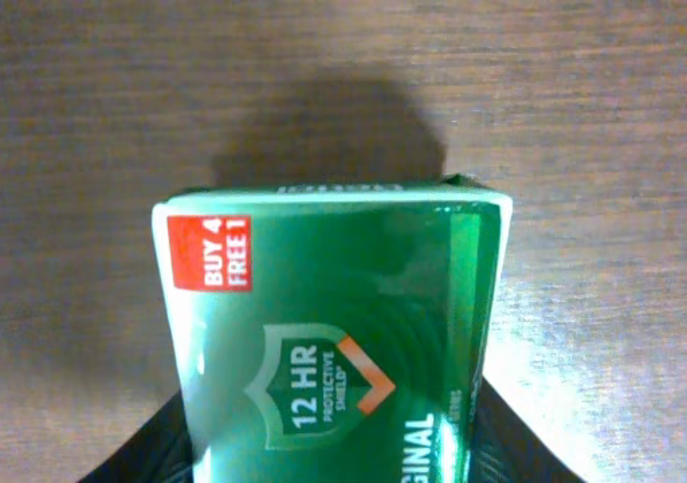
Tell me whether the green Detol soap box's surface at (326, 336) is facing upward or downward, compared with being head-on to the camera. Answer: Down
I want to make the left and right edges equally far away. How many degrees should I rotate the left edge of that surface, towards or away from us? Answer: Turn it away from us by 3°
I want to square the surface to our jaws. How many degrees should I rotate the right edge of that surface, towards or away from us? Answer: Turn it towards us by 1°
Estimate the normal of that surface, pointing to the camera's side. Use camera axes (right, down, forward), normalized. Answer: [0.08, 0.24, -0.97]
